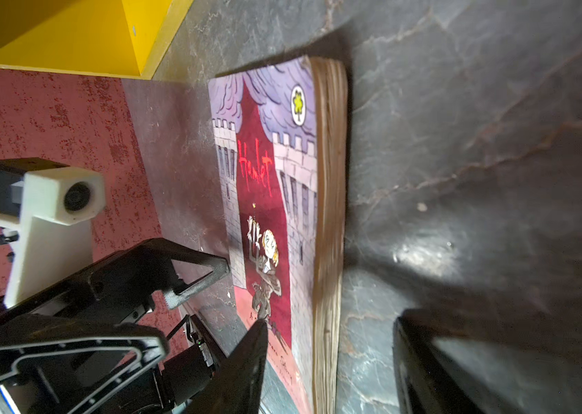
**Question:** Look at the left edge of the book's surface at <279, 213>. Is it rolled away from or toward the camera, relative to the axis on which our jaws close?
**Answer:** Away.

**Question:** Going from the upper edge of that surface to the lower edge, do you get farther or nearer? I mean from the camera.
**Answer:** Farther.

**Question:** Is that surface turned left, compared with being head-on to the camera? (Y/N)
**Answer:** Y

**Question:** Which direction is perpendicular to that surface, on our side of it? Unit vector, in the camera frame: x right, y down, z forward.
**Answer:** x=-0.85, y=0.21, z=-0.48

